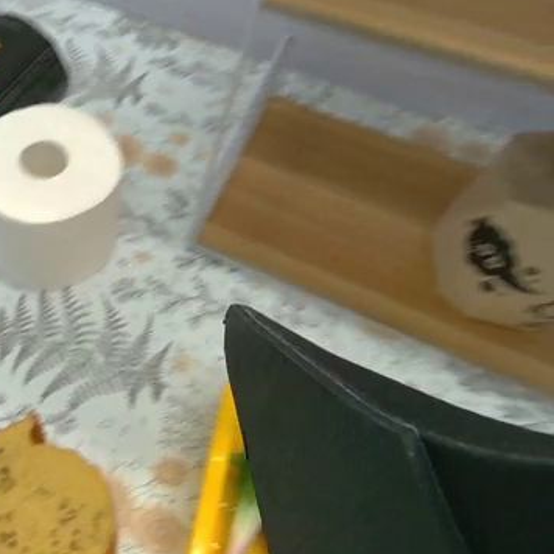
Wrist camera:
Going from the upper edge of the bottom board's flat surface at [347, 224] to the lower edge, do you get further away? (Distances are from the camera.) no
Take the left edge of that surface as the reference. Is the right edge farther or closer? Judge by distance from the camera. farther
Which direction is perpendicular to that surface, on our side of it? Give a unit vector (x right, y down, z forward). x=0.26, y=-0.50, z=-0.83
